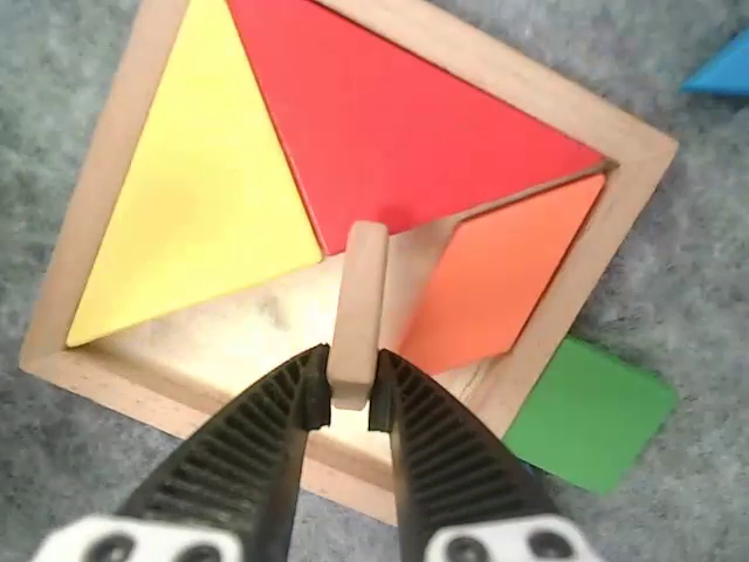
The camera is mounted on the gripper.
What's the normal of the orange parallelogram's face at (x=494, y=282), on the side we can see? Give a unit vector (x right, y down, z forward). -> [-0.03, 0.26, -0.97]
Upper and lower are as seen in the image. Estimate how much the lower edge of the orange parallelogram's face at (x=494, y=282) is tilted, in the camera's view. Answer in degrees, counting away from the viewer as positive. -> 15
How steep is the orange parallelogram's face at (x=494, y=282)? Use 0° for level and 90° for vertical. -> 2°.
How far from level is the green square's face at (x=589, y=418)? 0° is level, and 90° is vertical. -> 2°.
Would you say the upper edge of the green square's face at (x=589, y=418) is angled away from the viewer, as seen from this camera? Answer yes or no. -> No.
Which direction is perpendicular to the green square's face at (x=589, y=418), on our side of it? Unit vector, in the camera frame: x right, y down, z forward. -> [-0.04, 0.25, -0.97]
